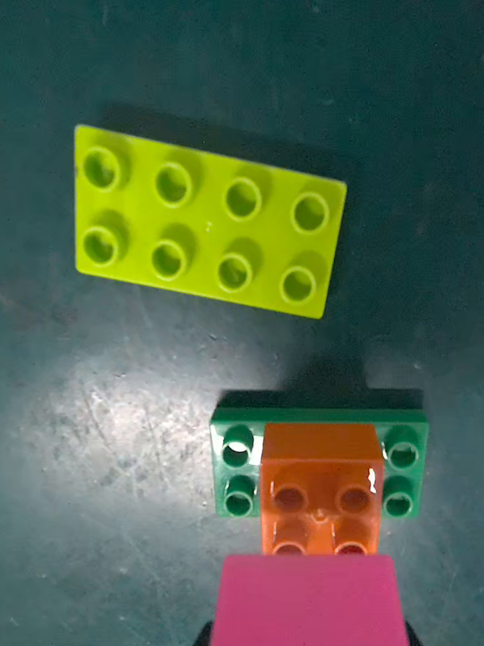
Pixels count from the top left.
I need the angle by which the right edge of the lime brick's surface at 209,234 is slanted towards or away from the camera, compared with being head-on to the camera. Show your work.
Normal (right, down, forward): (-0.11, 0.26, -0.96)
Result: 10° towards the camera
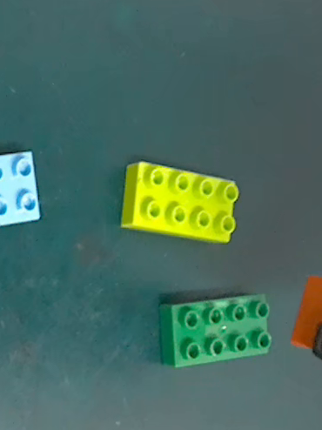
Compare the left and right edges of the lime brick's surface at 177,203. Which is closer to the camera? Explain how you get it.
Normal (right, down, forward): (0.69, -0.08, -0.72)
Result: The left edge
